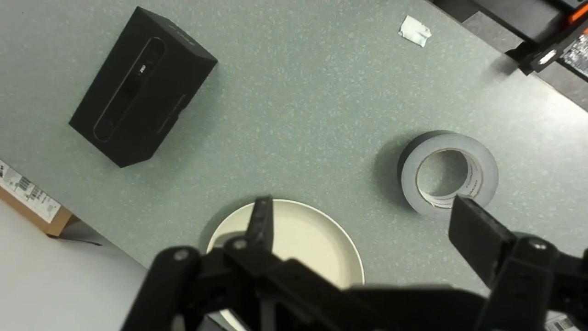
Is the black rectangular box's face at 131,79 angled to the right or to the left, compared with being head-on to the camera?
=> To the left.
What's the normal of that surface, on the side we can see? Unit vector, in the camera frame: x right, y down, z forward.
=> [-0.16, 0.21, -0.97]
